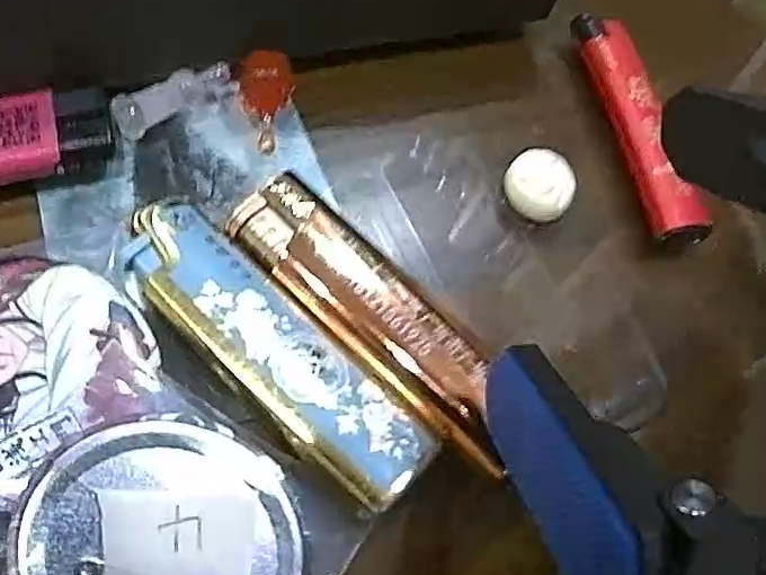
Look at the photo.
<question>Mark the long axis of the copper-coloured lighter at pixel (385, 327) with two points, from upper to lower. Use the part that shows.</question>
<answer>(252, 191) and (517, 461)</answer>
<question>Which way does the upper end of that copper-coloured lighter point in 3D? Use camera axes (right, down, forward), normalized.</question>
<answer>x=-0.70, y=-0.70, z=0.13</answer>
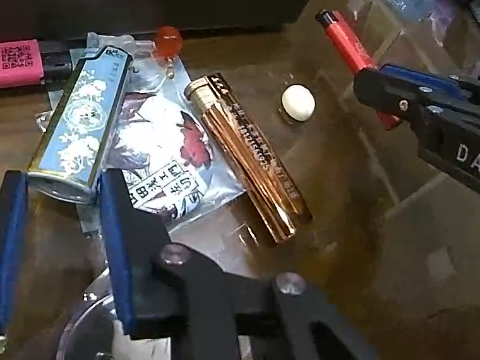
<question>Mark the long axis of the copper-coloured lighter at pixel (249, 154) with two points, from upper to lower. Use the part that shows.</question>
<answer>(198, 75) and (295, 235)</answer>
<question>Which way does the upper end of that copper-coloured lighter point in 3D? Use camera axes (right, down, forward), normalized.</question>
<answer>x=-0.51, y=-0.85, z=0.12</answer>
